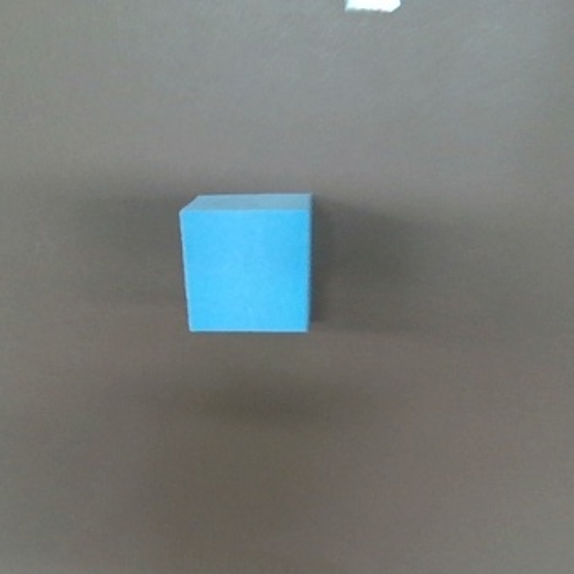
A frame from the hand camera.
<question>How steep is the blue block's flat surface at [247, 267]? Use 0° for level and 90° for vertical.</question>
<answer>1°</answer>
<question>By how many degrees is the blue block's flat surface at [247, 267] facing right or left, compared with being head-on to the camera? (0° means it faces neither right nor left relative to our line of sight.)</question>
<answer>4° left</answer>
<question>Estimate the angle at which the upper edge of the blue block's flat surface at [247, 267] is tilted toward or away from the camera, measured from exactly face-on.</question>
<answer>14° toward</answer>
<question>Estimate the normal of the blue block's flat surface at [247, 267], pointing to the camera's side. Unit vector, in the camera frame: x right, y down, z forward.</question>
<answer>x=-0.01, y=0.27, z=-0.96</answer>
